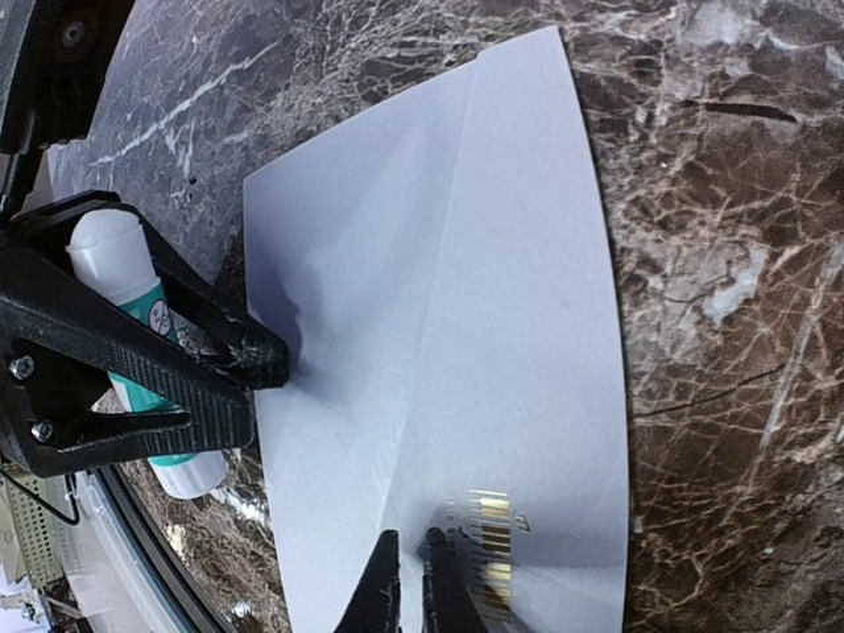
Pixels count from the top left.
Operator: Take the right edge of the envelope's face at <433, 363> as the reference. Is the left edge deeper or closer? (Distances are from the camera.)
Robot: deeper
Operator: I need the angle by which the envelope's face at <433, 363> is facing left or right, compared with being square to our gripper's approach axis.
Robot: left by 39 deg
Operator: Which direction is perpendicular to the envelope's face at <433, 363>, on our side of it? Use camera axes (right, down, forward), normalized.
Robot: x=-0.57, y=-0.01, z=-0.82
